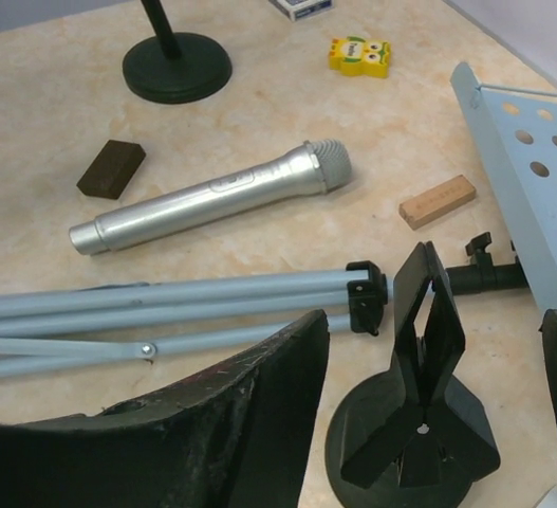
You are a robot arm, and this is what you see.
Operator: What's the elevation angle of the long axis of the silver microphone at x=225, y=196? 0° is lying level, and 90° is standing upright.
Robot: 4 deg.
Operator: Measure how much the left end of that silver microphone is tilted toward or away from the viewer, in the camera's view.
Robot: Away by 7 deg.
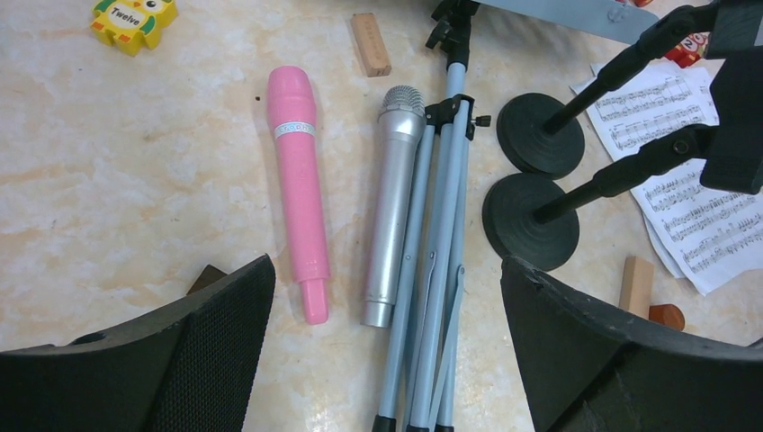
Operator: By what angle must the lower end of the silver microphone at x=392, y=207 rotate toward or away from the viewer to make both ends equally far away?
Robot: Turn it away from the viewer by 18 deg.
